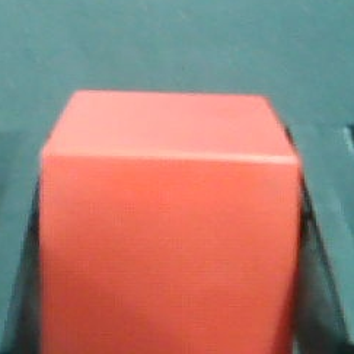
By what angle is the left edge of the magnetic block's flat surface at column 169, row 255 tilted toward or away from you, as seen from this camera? Away by 1°
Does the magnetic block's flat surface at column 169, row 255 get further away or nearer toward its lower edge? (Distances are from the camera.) Further away
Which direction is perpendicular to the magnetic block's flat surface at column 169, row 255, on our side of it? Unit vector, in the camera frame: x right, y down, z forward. (0.00, 0.42, -0.91)
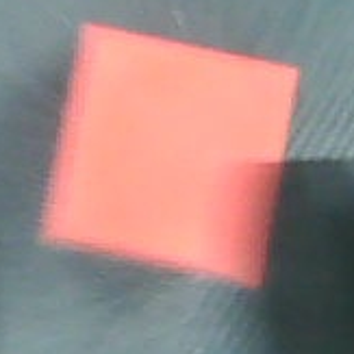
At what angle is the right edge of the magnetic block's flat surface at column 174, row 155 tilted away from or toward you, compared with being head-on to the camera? Away by 10°
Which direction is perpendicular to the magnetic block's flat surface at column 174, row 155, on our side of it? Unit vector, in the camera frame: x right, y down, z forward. (0.17, 0.18, -0.97)
